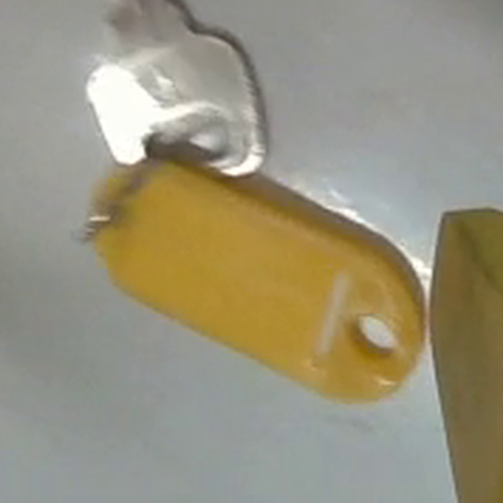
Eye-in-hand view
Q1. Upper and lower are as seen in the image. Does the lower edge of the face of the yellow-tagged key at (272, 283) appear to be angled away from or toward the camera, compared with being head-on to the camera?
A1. Away.

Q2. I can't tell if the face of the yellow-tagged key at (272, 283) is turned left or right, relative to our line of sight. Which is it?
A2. Left.

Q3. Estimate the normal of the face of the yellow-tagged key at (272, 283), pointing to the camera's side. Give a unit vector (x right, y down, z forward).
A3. (-0.35, 0.38, -0.85)

